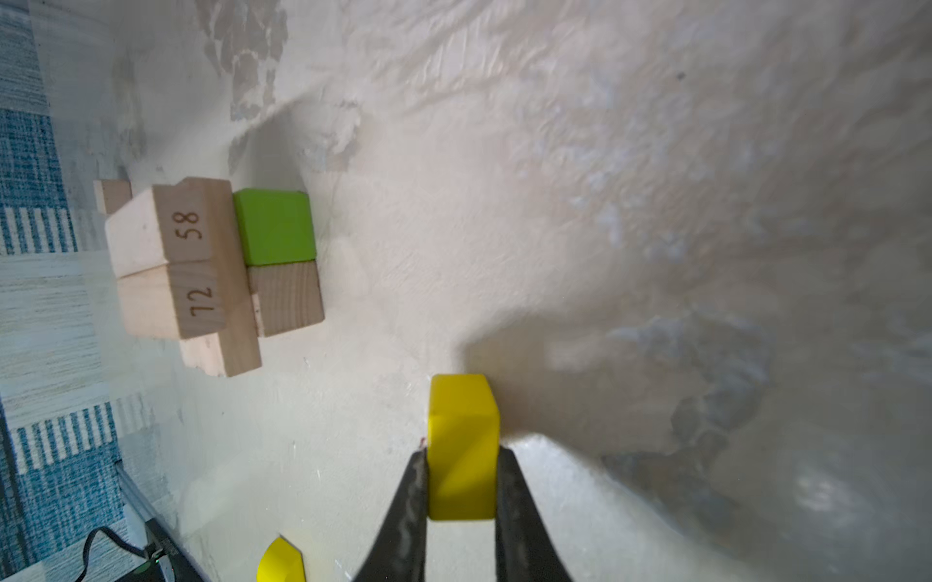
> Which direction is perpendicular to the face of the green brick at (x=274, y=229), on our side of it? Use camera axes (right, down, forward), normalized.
(0.85, -0.04, -0.53)
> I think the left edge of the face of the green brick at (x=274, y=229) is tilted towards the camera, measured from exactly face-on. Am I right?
yes
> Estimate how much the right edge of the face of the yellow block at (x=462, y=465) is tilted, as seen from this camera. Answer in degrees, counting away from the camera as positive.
1
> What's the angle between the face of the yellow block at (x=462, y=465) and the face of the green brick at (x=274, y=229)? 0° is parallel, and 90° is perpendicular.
56 degrees
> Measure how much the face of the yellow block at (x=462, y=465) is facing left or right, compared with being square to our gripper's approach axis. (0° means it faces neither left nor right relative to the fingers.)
0 degrees
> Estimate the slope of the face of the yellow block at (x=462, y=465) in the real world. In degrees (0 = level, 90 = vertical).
36 degrees
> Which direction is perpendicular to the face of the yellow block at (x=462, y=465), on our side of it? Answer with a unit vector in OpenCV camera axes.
(0.03, 0.00, -1.00)
